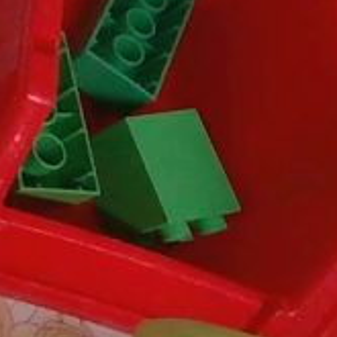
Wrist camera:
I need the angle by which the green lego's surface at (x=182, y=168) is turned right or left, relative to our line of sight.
right by 41°

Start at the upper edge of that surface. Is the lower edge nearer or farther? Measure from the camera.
nearer

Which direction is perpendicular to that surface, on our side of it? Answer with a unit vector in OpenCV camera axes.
(0.61, -0.32, -0.72)

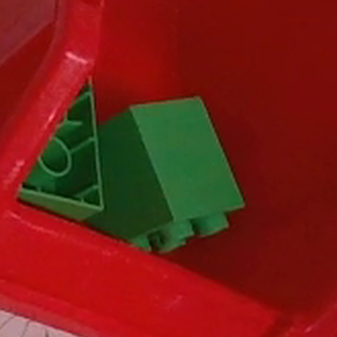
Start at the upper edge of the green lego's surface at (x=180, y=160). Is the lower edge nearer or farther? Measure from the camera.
nearer

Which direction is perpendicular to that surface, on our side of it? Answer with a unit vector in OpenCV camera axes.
(0.68, -0.38, -0.63)

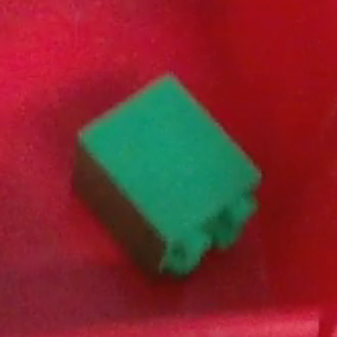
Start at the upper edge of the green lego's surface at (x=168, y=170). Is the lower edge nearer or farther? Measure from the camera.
nearer

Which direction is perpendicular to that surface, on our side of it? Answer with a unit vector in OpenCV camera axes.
(0.13, -0.45, -0.89)

